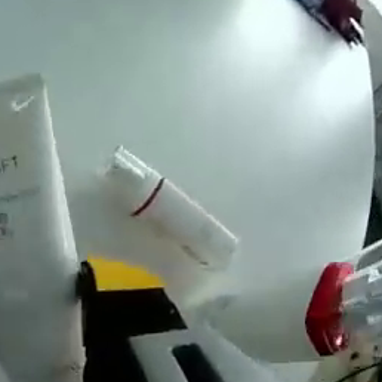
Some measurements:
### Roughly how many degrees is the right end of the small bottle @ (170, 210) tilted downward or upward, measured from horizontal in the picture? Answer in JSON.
{"direction": "down", "degrees": 38}

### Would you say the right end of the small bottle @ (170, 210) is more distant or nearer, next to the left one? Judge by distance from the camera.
more distant

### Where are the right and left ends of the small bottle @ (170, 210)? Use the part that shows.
(231, 259) and (107, 161)

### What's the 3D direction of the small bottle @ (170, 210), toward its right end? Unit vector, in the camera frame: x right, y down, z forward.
x=0.78, y=0.59, z=0.22

